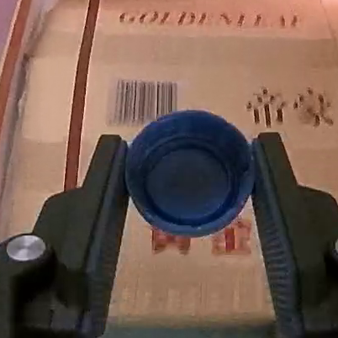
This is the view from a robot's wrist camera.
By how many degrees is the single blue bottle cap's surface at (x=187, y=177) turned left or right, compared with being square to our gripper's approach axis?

Left by 2°

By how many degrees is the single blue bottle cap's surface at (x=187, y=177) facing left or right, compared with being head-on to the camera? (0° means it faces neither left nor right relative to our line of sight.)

Left by 2°

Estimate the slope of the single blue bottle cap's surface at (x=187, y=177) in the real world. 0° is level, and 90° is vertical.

30°

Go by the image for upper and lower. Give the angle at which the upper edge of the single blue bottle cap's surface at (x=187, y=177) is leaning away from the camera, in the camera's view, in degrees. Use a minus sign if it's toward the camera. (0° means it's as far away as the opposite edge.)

-4

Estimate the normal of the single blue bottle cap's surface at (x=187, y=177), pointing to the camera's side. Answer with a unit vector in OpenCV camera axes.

[-0.06, 0.06, -1.00]

